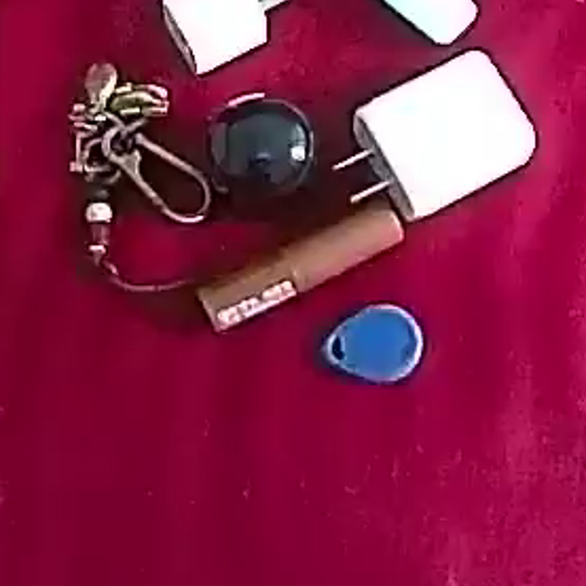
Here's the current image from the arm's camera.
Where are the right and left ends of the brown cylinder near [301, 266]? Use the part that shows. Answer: [398, 215] and [205, 316]
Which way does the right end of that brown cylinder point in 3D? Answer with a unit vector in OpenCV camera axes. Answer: x=0.87, y=-0.46, z=0.15
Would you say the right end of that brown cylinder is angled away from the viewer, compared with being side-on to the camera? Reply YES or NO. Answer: YES
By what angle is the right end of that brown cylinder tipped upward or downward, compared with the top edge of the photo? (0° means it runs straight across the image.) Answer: 27° upward.
